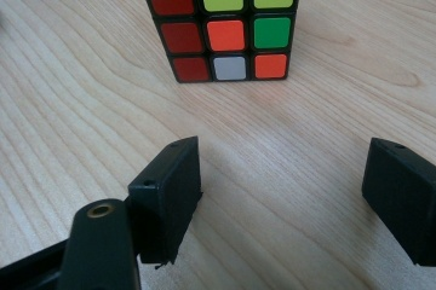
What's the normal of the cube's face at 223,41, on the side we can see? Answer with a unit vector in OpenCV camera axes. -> (-0.04, 0.87, -0.50)
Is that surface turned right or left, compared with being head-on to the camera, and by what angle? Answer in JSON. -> {"direction": "left", "degrees": 3}
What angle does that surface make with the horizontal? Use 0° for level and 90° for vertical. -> 89°.
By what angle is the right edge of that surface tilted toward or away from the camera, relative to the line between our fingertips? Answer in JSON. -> {"direction": "away", "degrees": 2}
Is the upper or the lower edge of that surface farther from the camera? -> Lower.
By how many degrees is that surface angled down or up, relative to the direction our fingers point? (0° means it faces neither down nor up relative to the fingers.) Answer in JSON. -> {"direction": "down", "degrees": 42}
